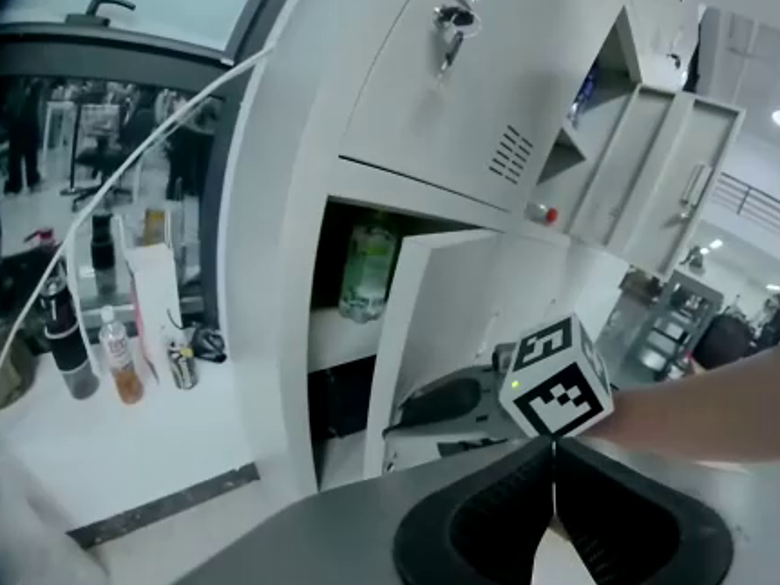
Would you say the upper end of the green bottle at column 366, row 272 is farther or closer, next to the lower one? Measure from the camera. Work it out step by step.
Ends: upper column 379, row 223; lower column 357, row 323
Axis, lower to upper (right, down, forward): (0.21, -0.92, -0.33)
Result: Closer.
